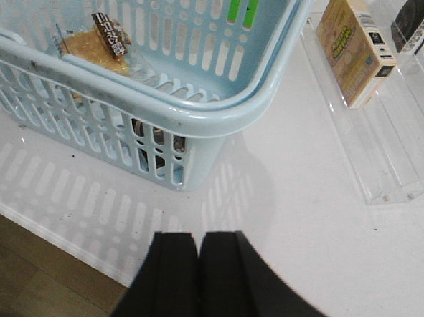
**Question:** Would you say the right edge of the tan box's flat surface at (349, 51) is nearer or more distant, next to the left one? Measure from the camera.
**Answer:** Nearer

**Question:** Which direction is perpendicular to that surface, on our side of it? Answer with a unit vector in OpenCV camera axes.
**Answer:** (-0.97, 0.05, -0.22)

